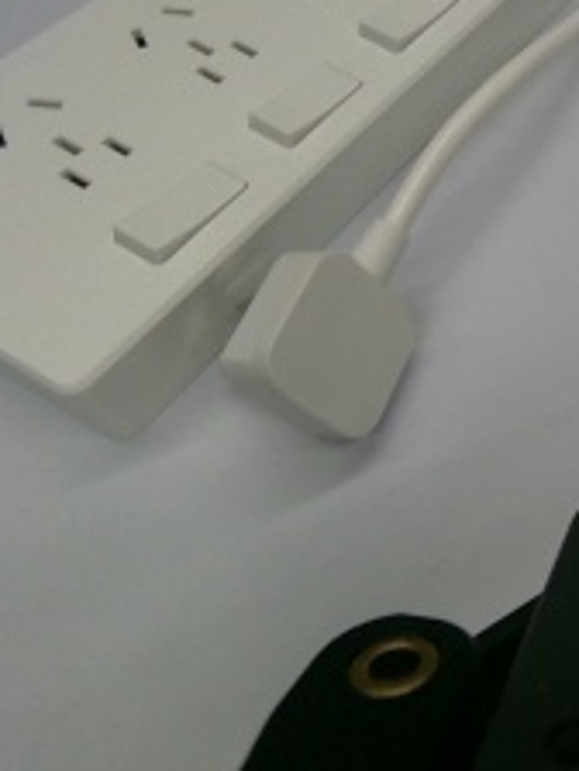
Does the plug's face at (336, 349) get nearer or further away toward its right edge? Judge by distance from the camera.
further away
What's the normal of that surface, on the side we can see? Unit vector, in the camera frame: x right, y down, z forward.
(0.60, 0.04, -0.80)
